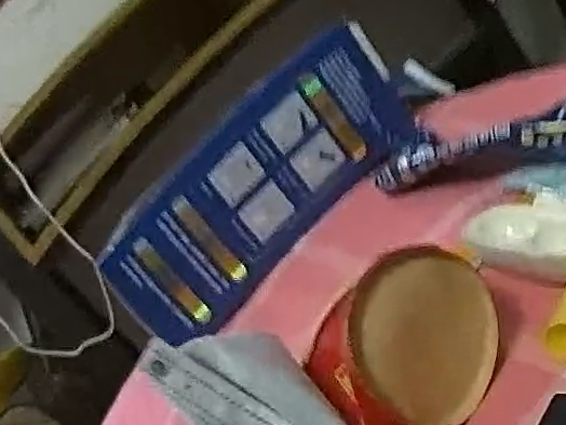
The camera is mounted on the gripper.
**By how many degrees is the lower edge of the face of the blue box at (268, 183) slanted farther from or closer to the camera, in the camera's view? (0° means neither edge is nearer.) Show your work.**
Normal (right, down, forward): x=0.14, y=0.14, z=-0.98
Result: farther from the camera by 6°

